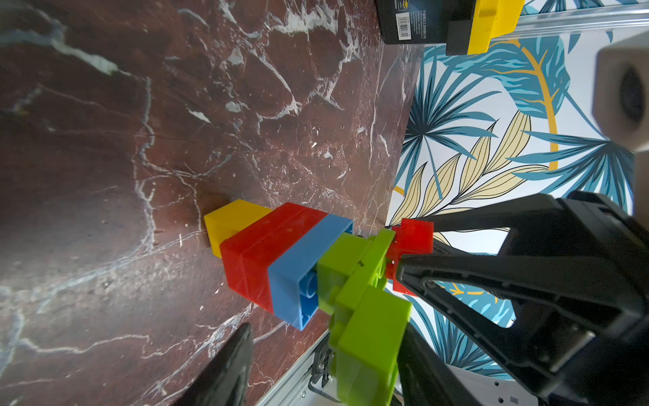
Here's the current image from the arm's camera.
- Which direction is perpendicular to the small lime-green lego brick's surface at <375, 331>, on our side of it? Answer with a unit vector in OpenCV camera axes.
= x=-0.02, y=-0.88, z=-0.48
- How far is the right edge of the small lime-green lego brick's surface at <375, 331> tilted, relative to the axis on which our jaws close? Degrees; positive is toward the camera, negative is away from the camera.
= 1
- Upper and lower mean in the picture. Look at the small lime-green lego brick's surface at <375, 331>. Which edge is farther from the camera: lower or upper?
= upper
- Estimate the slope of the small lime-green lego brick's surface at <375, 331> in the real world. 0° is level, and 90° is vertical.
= 90 degrees
